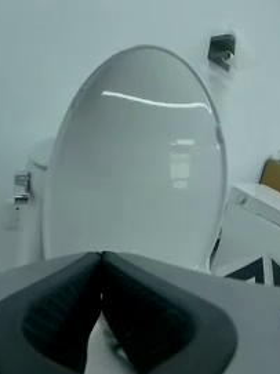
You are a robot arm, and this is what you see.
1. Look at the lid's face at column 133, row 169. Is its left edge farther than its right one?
No
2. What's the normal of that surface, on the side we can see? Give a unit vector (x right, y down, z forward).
(0.56, 0.17, -0.81)
